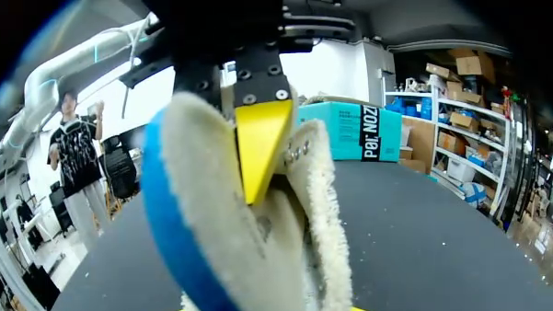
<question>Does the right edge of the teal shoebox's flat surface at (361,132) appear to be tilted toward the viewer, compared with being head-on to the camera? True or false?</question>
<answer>false</answer>
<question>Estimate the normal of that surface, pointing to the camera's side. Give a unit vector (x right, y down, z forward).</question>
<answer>(0.13, 0.19, -0.97)</answer>
